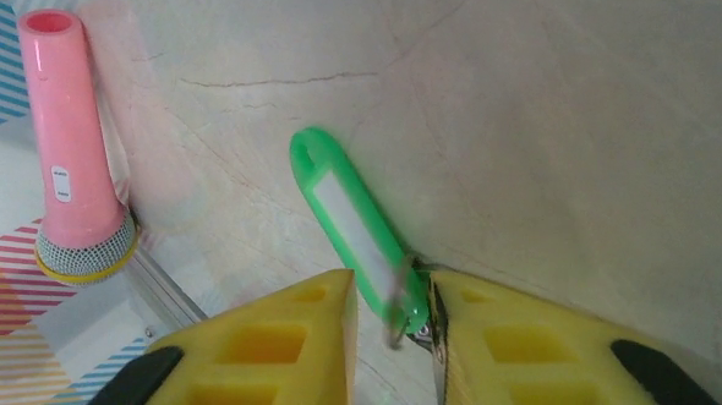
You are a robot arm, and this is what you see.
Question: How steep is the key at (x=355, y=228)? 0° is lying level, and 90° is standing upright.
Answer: 5°

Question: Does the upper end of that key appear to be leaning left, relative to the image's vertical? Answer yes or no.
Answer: yes

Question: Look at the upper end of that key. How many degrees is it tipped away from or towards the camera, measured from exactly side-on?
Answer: 1° away from the camera

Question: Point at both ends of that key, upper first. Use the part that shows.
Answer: (x=299, y=131) and (x=416, y=332)

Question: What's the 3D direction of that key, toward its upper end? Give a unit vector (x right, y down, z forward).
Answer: (-0.52, -0.85, 0.06)

